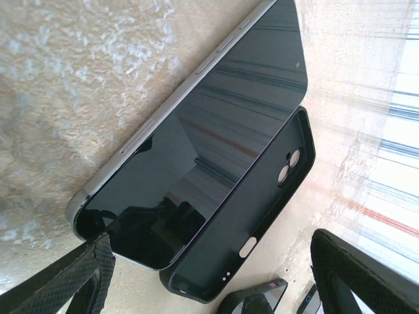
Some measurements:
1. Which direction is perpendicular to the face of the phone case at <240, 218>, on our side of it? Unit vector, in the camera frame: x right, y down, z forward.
(0.69, 0.37, -0.63)
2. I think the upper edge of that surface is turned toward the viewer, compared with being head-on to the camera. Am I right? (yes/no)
Yes.
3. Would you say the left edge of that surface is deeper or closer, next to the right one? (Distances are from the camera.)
Closer.
